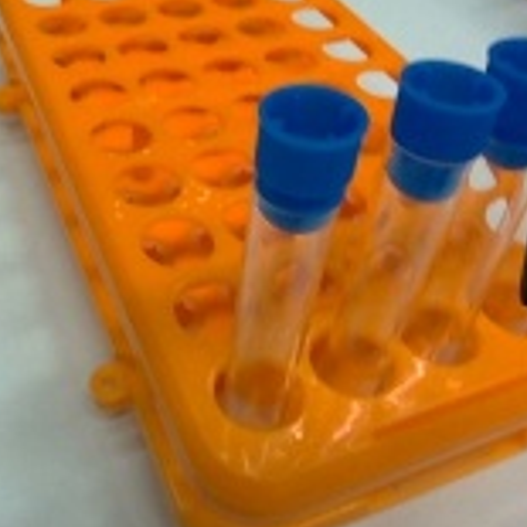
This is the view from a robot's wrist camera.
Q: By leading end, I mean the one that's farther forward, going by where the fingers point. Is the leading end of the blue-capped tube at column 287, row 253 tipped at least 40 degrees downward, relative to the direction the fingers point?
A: yes
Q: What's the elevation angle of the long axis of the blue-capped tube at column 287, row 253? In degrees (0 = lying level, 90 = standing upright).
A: 87 degrees
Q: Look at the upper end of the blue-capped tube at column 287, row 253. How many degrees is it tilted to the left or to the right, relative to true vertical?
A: to the right by 1 degree
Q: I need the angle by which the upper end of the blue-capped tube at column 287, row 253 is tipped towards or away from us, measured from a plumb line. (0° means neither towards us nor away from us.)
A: towards us by 3 degrees
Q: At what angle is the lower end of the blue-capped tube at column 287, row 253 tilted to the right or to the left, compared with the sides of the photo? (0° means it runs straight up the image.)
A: to the left by 12 degrees
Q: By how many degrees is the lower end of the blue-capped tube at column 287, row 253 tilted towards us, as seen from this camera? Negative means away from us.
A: -52
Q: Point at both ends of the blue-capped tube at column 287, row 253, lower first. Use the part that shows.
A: column 249, row 425 and column 323, row 86
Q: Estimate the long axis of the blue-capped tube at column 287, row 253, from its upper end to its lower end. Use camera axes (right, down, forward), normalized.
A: (-0.12, 0.63, 0.77)
